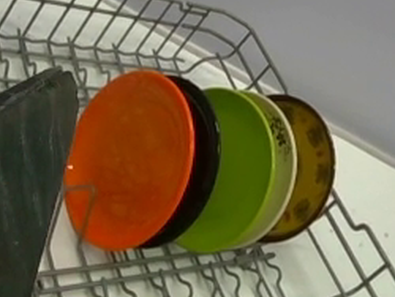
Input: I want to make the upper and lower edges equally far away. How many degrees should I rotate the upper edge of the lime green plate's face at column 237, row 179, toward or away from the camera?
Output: turn it 8° toward the camera
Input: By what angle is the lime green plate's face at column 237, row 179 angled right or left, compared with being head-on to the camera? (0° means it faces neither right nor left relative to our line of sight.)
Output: 36° left
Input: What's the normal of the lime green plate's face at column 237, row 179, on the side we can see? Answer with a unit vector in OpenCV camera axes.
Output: (-0.64, -0.15, -0.75)
